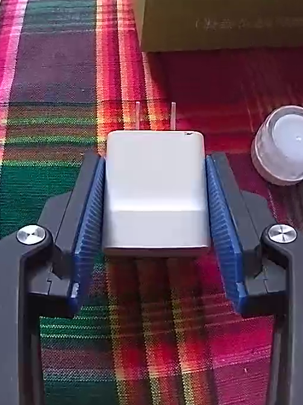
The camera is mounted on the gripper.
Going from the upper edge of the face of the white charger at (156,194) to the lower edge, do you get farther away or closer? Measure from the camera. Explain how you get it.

Normal (right, down, forward): (0.05, -0.29, -0.96)
Result: Closer

